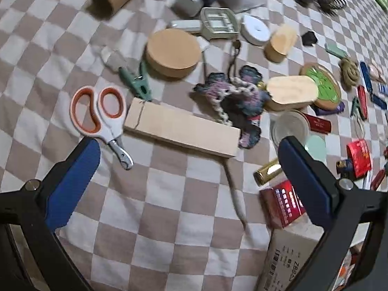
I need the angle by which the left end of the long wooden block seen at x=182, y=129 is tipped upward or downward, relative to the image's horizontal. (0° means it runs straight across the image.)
Up by 17°.
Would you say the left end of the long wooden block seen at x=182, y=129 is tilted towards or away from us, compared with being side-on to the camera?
Towards.
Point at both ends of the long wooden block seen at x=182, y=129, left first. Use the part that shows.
x=128, y=111 and x=238, y=145
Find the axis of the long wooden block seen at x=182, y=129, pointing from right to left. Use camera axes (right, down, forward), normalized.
x=-0.94, y=-0.27, z=-0.22
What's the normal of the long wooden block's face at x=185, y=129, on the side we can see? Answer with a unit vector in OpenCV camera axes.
x=0.27, y=-0.16, z=-0.95
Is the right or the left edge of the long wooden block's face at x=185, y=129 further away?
Right.
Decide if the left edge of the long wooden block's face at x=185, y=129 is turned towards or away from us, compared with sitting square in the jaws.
Towards.
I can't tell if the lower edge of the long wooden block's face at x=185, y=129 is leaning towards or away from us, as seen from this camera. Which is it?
Towards.
